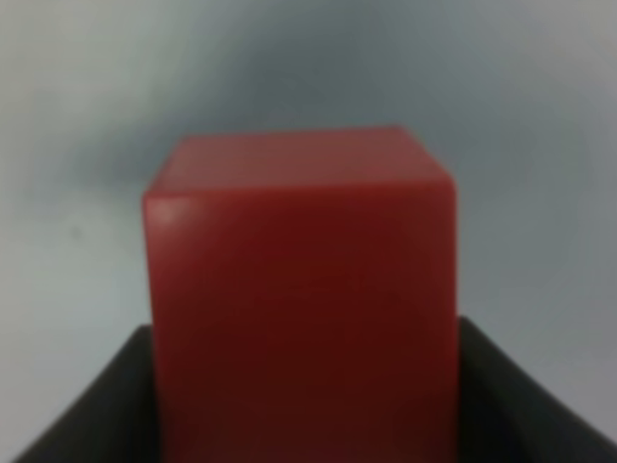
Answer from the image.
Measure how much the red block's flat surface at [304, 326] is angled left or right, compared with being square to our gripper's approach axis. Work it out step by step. Normal (right, down, forward): x=0.06, y=0.26, z=-0.96
Fingers: x=-0.06, y=-0.45, z=0.89
Result: 0 deg
